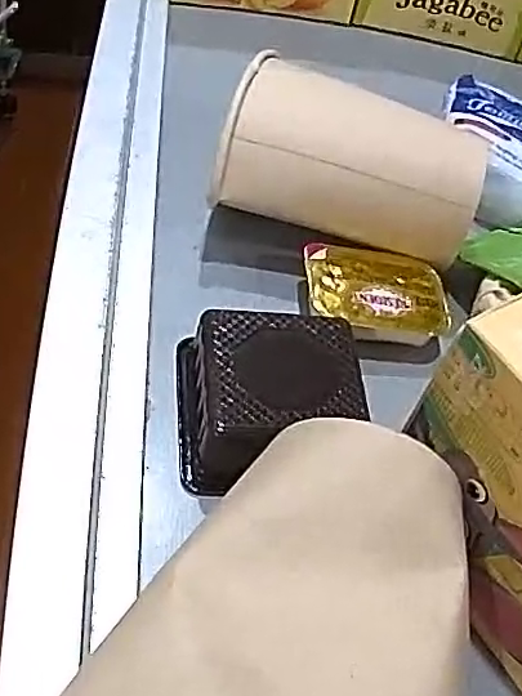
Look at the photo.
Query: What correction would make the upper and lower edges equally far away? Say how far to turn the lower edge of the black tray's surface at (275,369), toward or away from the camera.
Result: Turn it 38 degrees away from the camera.
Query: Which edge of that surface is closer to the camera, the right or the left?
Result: Left.
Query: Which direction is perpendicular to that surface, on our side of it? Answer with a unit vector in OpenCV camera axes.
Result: [0.21, -0.63, -0.75]
